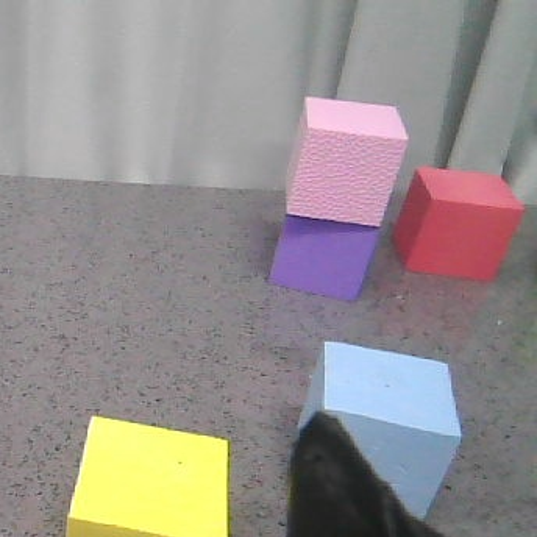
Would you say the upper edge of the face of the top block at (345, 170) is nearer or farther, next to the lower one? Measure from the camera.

nearer

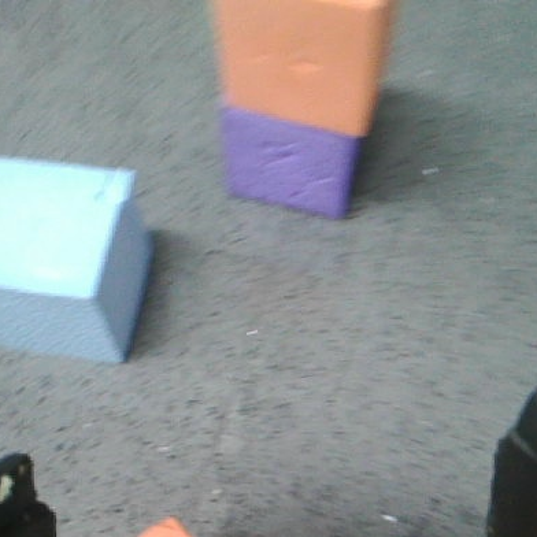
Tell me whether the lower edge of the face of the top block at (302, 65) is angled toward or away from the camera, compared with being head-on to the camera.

away

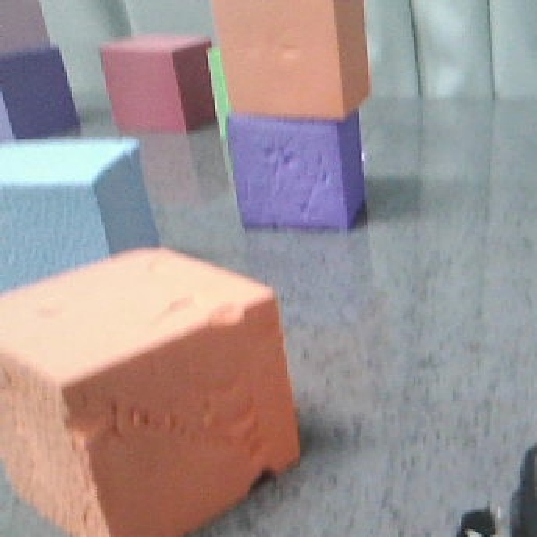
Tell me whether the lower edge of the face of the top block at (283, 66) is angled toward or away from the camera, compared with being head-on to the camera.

away

